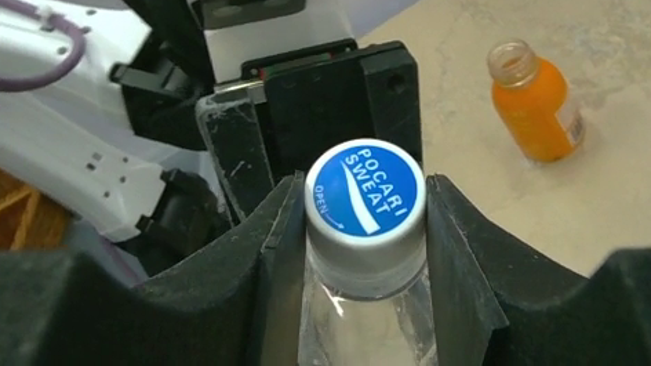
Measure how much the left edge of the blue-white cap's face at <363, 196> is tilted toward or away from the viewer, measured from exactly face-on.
4 degrees away from the viewer.
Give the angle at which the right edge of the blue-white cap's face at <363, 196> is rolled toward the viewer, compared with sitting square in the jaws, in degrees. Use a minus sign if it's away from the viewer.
3
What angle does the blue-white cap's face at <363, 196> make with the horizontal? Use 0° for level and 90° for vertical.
28 degrees.
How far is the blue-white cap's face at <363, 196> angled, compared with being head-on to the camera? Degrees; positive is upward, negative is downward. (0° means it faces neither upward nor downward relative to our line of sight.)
31
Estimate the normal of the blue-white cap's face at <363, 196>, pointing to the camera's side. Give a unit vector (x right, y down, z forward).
(-0.10, -0.54, -0.83)
